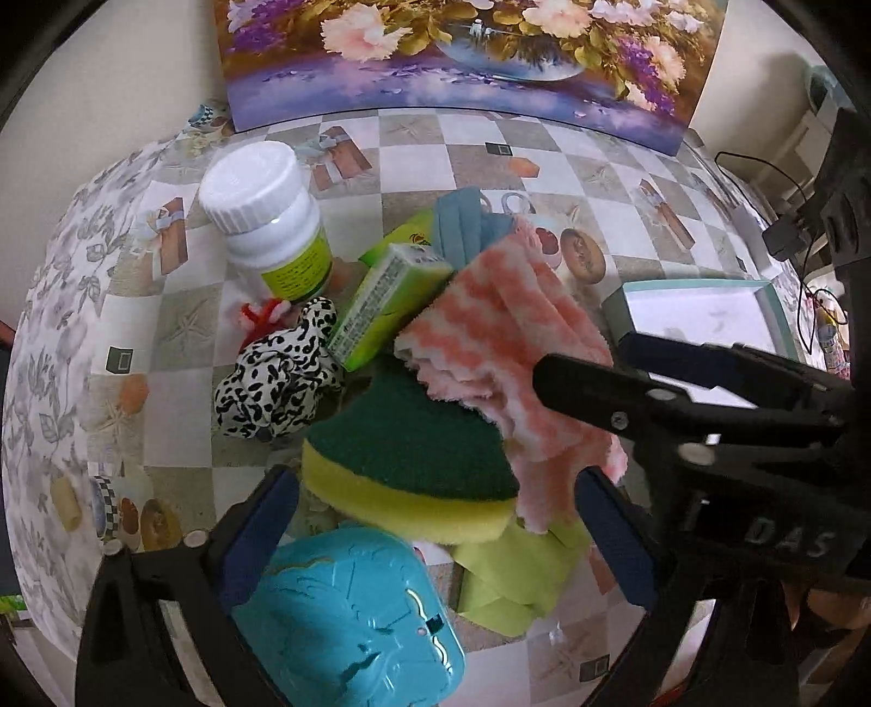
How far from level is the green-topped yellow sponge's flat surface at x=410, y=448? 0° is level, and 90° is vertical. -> 44°
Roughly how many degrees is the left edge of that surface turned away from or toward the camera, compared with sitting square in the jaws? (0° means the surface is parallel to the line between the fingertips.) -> 9° toward the camera
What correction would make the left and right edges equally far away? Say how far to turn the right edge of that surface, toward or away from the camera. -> turn it 10° toward the camera
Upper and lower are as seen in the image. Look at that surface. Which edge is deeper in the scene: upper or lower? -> the upper edge
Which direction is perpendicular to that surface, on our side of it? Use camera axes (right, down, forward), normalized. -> [0.17, -0.88, -0.44]
